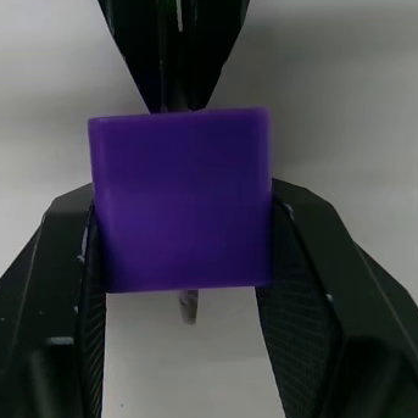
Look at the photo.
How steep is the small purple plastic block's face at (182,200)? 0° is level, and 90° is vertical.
4 deg
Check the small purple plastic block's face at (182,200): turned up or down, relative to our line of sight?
down
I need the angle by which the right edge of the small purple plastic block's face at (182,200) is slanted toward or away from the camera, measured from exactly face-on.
4 deg away
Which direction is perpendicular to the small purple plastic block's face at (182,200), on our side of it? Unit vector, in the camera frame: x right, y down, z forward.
x=0.12, y=0.23, z=-0.97
